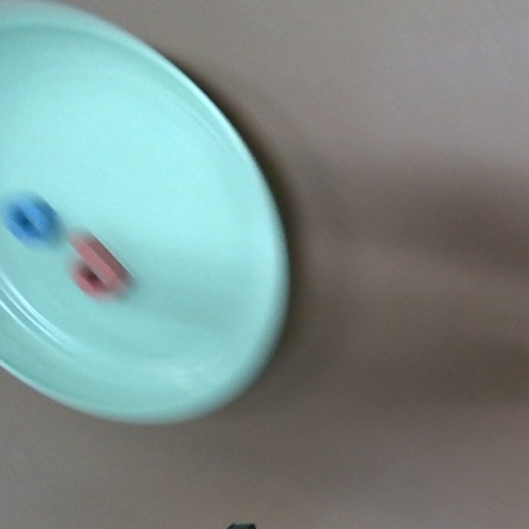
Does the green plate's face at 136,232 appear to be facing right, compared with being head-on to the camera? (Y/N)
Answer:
N
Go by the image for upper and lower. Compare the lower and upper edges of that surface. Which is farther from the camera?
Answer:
Lower
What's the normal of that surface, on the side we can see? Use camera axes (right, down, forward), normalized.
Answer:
[-0.41, 0.26, -0.88]
